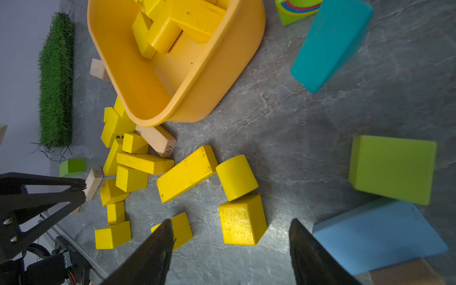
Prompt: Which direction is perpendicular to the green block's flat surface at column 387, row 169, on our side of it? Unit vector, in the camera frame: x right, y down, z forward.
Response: [-0.50, -0.02, -0.86]

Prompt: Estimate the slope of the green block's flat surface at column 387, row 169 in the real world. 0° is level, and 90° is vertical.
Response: 1°

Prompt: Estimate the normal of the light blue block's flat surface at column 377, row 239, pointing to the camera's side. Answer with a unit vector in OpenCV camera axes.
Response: [-0.51, -0.02, -0.86]

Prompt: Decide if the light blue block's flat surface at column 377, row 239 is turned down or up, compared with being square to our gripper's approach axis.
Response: Up

